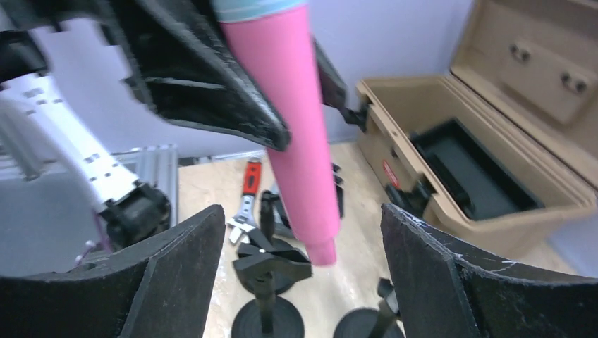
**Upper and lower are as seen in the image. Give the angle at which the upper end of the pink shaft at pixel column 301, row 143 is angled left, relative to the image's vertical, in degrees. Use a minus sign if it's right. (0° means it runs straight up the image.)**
10

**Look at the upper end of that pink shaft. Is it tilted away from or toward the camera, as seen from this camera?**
Toward the camera.

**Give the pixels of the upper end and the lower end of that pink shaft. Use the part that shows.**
column 278, row 10 and column 322, row 266

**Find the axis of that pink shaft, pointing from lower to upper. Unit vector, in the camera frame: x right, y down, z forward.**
(-0.15, -0.80, -0.58)

